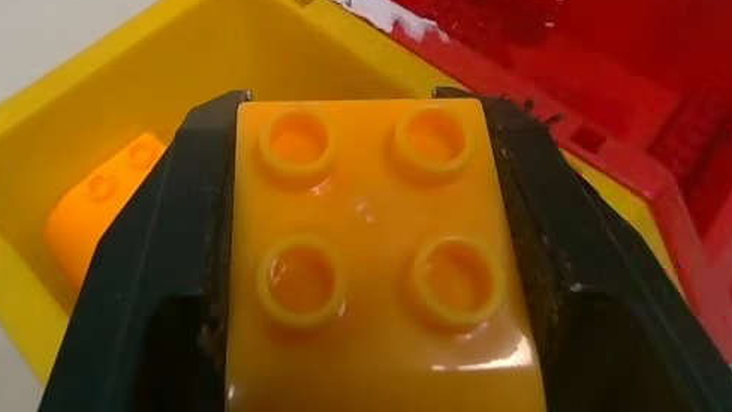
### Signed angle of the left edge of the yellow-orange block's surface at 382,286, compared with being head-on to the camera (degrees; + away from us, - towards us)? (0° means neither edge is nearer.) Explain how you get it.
Normal (right, down, forward): (0.08, -0.39, -0.92)
Result: -6

